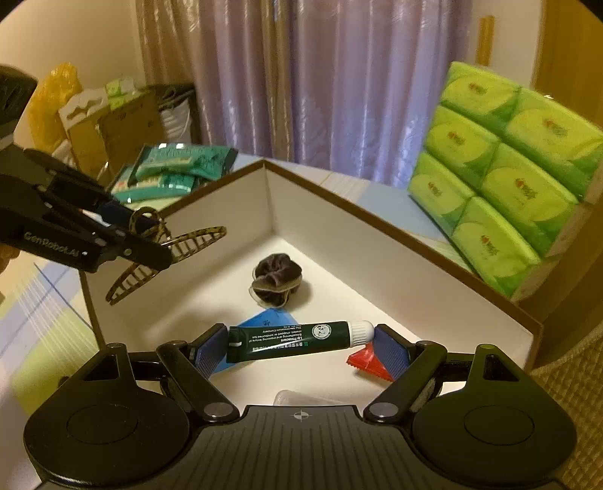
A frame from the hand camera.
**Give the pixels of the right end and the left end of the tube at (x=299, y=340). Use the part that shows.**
(x=373, y=328) and (x=224, y=347)

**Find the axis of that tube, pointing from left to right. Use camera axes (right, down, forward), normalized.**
(0.99, -0.12, 0.04)

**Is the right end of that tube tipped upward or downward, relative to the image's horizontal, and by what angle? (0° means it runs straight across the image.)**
upward by 7 degrees

